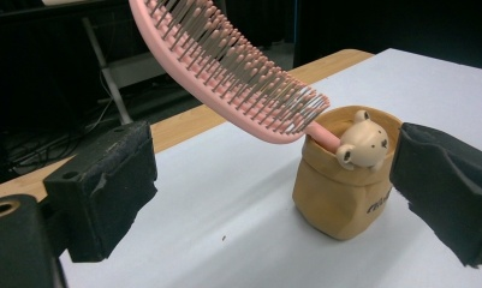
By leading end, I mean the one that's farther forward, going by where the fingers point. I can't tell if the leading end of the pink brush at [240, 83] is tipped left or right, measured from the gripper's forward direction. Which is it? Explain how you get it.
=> Ends: right [340, 145]; left [123, 13]
Axis, left to right (right, down, forward): [0.79, 0.36, 0.50]
Fingers: [0.05, -0.30, 0.95]
Result: Right
